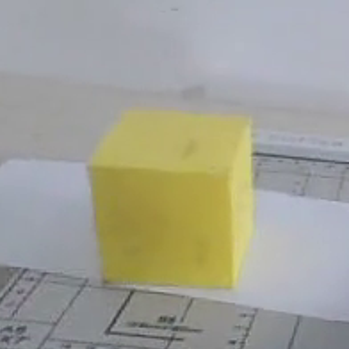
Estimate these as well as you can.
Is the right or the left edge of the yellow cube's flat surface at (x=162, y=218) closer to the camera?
right
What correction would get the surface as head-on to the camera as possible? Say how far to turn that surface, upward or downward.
turn it up by 31°
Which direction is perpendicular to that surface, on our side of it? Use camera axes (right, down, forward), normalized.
x=-0.21, y=0.46, z=-0.86
